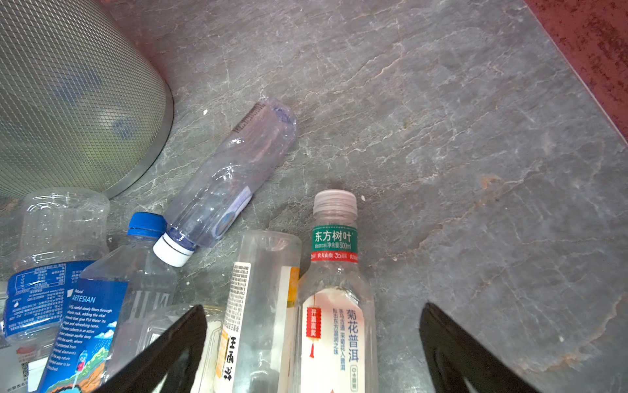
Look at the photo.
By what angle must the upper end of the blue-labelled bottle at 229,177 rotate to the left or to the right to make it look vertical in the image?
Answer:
Turn it 38° to the left.
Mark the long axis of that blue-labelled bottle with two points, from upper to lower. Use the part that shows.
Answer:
287,105 and 163,260
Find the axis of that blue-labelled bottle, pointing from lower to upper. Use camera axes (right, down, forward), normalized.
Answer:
(0.59, -0.79, 0.18)
